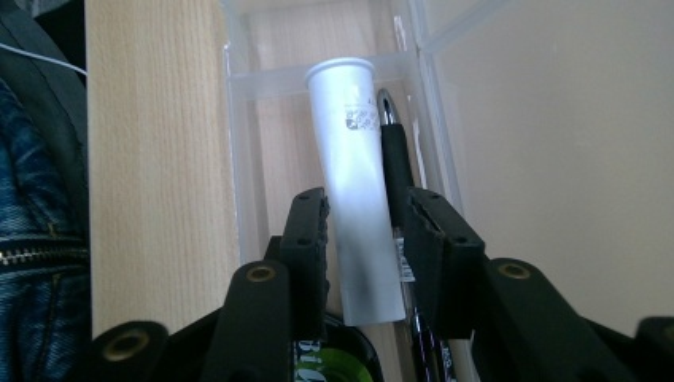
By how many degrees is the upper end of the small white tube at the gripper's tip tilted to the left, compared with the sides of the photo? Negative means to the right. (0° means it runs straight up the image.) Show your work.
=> Ends: upper <342, 58>; lower <376, 323>
Result: 7
